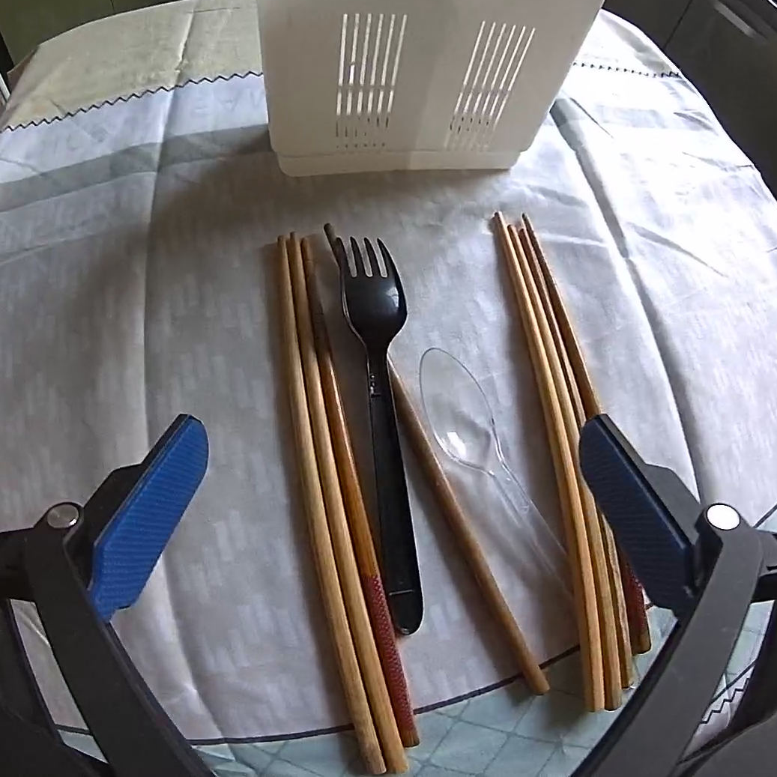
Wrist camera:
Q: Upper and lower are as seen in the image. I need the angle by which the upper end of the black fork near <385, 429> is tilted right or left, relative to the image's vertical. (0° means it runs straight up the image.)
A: 6° left
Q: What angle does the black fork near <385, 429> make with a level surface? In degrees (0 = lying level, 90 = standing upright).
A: 5°
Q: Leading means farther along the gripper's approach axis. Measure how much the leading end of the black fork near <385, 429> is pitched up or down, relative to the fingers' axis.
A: 54° up
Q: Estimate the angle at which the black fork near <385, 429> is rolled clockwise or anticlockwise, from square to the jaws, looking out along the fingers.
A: 7° anticlockwise
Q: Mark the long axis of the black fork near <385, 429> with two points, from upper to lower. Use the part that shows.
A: <365, 222> and <408, 634>
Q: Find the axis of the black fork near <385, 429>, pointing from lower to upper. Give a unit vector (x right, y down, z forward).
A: [-0.10, -0.98, 0.16]
